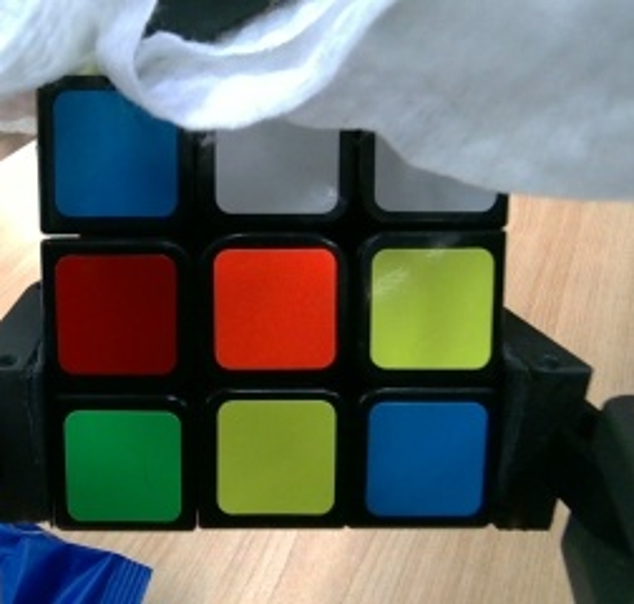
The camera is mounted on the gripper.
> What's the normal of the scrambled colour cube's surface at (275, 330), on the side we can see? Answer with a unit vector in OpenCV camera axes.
(0.18, 0.12, -0.97)
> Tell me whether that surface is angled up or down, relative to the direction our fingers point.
up
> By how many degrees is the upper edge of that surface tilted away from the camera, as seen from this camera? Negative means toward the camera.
-10
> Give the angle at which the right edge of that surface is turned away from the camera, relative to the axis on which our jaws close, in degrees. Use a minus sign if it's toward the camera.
-2
